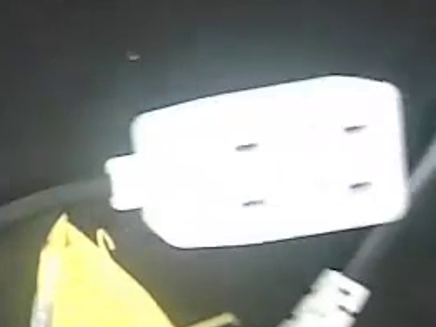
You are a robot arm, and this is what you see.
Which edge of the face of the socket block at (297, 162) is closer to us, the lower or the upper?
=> Upper.
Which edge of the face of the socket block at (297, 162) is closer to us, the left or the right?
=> Left.
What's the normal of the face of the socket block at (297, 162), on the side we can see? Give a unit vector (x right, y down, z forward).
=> [0.17, 0.17, -0.97]
